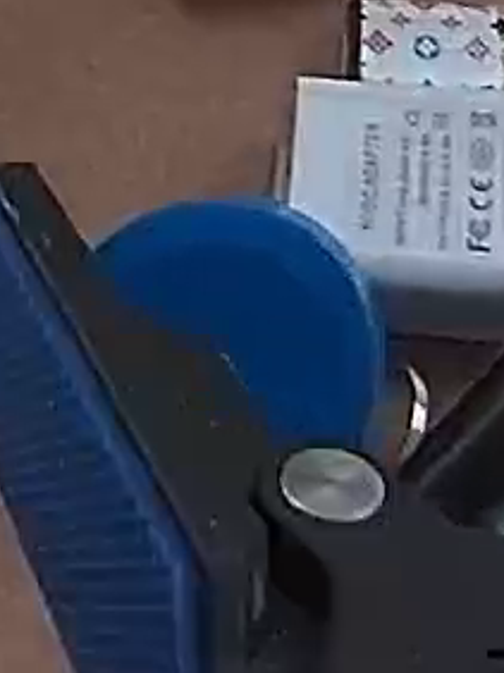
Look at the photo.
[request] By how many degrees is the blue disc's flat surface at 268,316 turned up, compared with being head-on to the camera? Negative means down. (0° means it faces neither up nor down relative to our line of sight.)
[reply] -7
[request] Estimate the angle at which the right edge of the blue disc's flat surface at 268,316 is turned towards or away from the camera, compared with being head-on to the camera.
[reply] 6 degrees towards
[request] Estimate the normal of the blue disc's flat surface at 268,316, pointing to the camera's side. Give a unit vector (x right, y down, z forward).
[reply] (-0.11, 0.14, -0.98)
